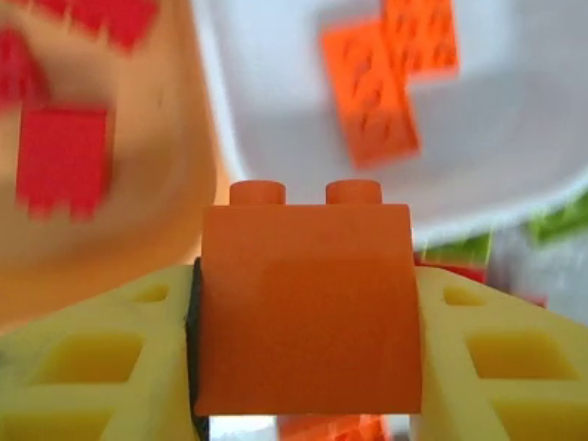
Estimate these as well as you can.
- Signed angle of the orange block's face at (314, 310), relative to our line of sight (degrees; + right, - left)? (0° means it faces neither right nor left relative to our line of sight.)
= 3
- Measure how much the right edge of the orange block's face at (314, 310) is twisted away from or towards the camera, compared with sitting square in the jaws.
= Away by 2 deg.
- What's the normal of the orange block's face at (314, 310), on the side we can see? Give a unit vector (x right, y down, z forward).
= [0.02, -0.19, -0.98]
